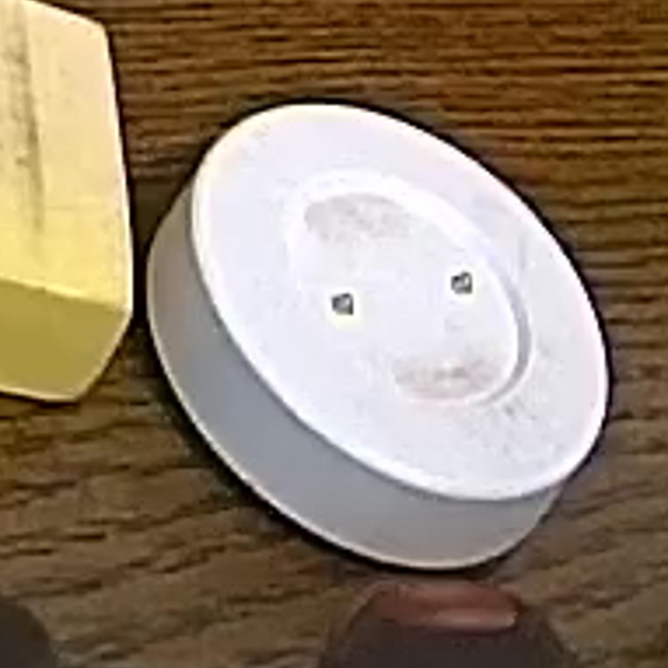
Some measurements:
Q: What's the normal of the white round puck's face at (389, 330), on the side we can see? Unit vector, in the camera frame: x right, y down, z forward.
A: [0.48, -0.63, -0.61]
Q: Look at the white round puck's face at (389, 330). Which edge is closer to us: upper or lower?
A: Lower.
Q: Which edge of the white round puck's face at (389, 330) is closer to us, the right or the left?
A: Left.
